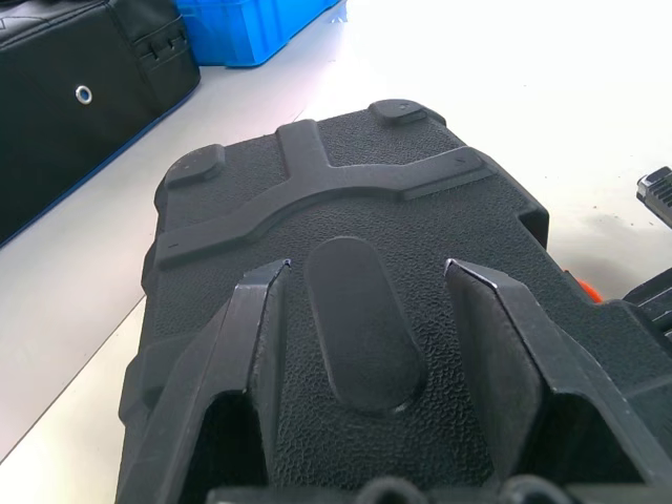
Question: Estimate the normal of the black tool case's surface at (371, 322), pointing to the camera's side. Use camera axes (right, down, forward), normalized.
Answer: (-0.19, -0.69, -0.70)

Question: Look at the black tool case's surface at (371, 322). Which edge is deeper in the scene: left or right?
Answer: The left edge

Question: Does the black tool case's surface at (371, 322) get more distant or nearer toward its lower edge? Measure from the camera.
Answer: Nearer

